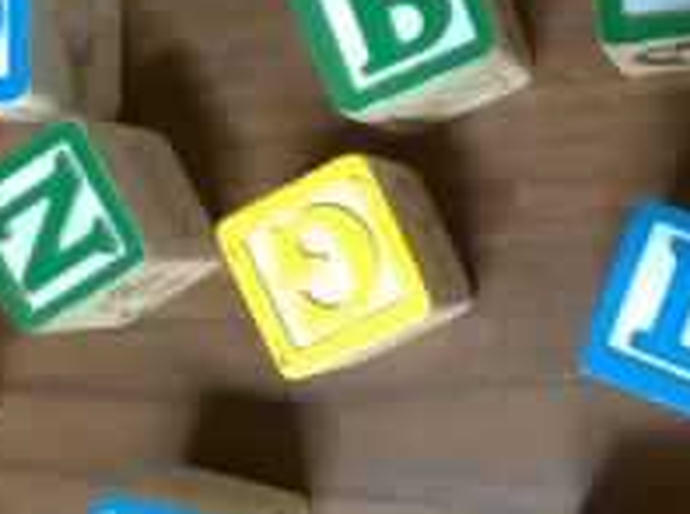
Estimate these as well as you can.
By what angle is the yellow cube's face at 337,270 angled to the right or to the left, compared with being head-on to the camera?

left by 21°

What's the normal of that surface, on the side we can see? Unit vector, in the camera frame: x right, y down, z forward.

[-0.35, 0.01, -0.94]

